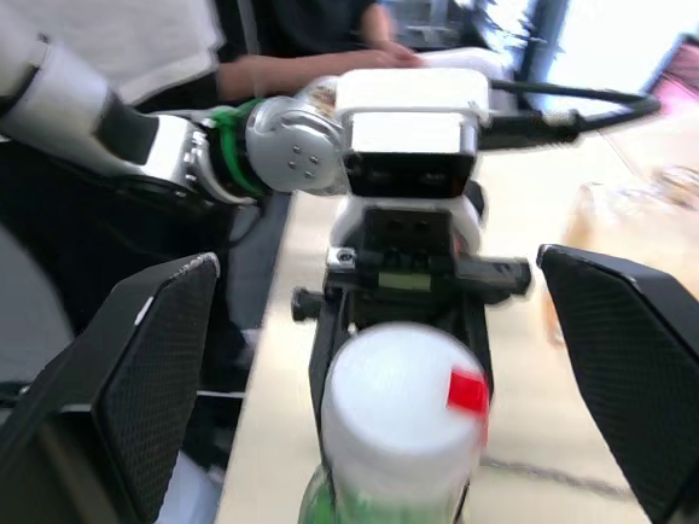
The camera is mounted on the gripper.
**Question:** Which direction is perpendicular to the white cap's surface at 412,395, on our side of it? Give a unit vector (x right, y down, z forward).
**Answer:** (0.00, -0.72, -0.69)

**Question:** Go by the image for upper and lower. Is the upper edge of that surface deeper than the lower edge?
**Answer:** Yes.

